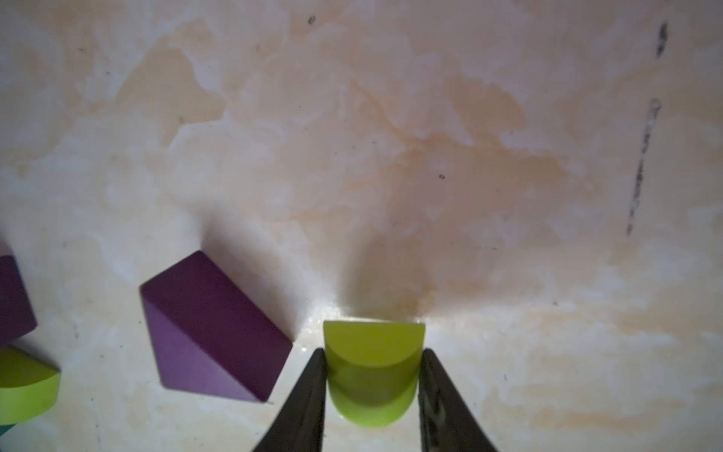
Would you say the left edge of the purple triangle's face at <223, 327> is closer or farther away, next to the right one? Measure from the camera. Closer.
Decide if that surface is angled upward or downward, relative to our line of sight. Up.
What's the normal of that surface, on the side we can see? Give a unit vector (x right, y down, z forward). (0.75, -0.56, -0.34)
